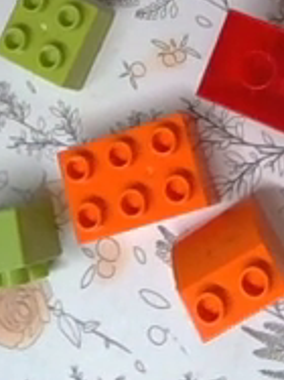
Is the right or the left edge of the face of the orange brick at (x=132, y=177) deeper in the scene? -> Left
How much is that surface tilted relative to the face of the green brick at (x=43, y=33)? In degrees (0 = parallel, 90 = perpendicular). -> 1°
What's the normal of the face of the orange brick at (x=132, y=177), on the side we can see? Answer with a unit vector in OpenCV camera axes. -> (-0.28, 0.04, -0.96)
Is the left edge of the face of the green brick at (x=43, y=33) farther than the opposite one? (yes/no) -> Yes
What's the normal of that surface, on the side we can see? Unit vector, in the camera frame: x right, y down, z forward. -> (-0.28, 0.03, -0.96)
